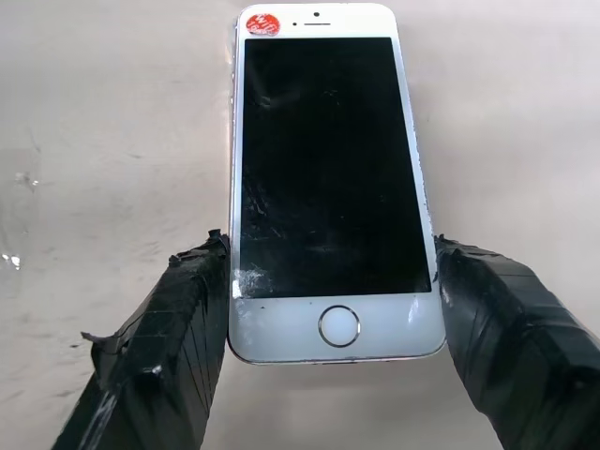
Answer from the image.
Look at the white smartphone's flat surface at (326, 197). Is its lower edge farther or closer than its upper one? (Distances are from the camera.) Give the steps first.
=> Normal (right, down, forward): (0.02, -0.35, -0.94)
Result: Closer
